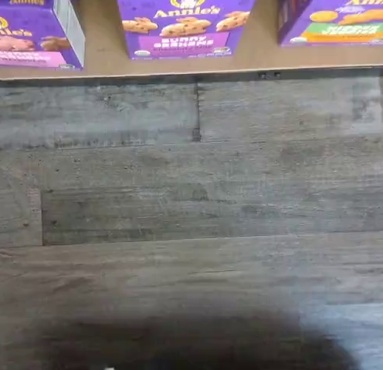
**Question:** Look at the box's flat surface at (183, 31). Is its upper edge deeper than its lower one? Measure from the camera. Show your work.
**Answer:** Normal (right, down, forward): x=0.04, y=1.00, z=-0.07
Result: no

